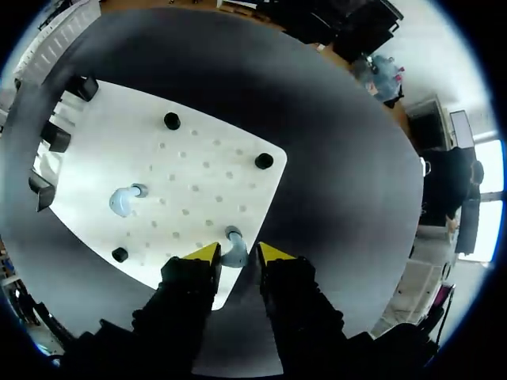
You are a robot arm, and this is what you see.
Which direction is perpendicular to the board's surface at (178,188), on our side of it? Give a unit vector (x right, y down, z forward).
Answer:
[0.24, -0.03, -0.97]
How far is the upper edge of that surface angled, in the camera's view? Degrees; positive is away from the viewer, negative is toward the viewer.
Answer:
2
